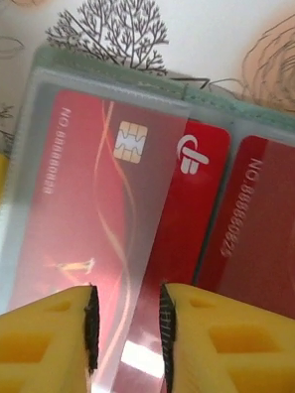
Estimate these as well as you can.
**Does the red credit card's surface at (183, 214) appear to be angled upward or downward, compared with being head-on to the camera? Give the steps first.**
Normal (right, down, forward): [-0.30, 0.15, -0.94]
Result: Down

